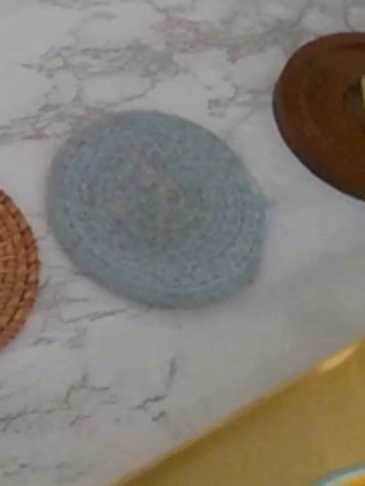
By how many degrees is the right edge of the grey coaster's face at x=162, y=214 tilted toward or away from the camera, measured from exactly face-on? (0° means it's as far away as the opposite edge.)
away by 16 deg
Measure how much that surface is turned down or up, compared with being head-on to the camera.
up by 32 deg
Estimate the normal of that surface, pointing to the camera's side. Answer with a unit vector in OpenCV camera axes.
x=0.26, y=-0.49, z=-0.83
